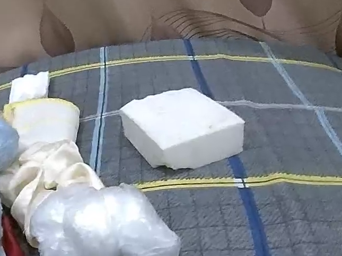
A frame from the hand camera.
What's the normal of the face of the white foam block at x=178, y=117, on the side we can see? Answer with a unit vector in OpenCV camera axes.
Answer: (-0.04, -0.83, -0.55)
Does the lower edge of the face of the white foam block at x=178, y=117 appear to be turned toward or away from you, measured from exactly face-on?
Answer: toward
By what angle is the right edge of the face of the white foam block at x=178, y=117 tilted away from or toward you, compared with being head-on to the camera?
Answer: 3° toward
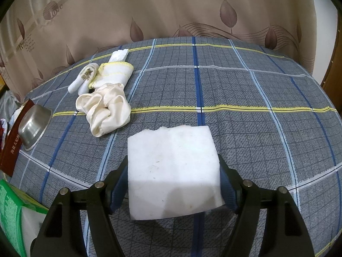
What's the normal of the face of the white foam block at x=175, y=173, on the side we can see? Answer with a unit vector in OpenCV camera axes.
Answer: (-0.01, -0.54, -0.84)
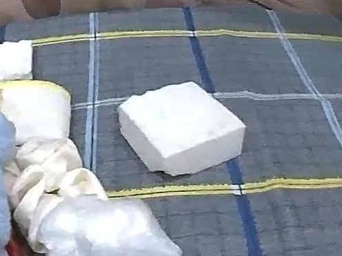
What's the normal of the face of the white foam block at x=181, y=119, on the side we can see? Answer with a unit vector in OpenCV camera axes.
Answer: (0.04, -0.77, -0.64)
